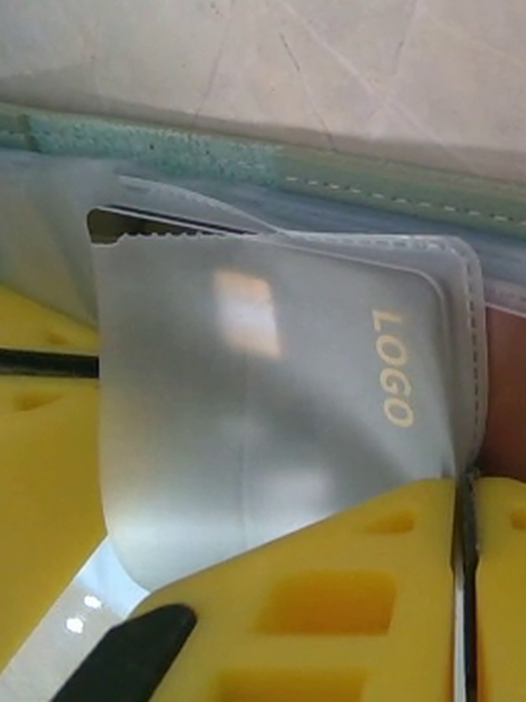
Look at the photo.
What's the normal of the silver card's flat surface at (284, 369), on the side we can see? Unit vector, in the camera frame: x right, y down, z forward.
x=-0.57, y=0.41, z=-0.71

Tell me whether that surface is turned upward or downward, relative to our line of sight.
Down.

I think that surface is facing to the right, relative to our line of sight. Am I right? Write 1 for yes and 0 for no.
0

